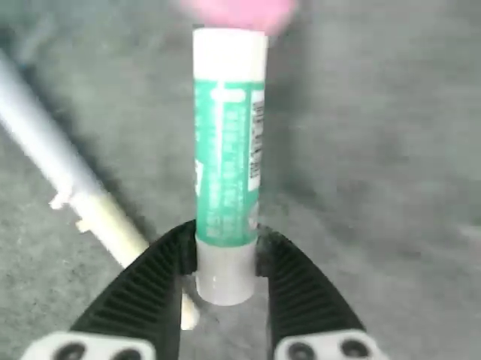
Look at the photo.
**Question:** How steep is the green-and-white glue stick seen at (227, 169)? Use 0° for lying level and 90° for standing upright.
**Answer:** 1 deg

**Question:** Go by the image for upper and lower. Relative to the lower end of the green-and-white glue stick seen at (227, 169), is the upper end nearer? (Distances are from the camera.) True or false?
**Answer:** true

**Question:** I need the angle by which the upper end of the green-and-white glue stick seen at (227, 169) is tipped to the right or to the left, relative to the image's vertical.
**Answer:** 0 deg

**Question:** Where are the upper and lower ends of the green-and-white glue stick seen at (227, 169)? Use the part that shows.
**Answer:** (227, 28) and (226, 305)

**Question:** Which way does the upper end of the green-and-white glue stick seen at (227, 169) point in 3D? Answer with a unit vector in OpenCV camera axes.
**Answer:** [0.02, -0.94, -0.33]

